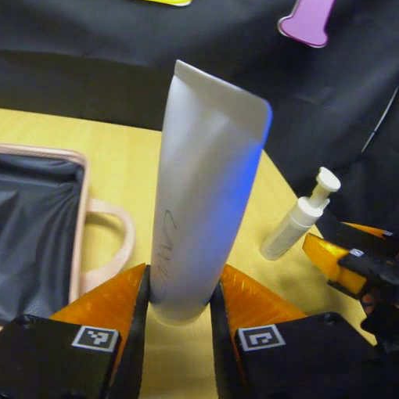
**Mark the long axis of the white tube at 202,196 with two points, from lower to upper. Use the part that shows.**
173,324 and 224,65

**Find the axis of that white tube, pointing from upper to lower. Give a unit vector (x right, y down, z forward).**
x=-0.14, y=0.85, z=0.50

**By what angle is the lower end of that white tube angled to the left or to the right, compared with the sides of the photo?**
11 degrees left.

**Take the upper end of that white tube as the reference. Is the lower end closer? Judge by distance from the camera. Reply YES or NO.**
NO

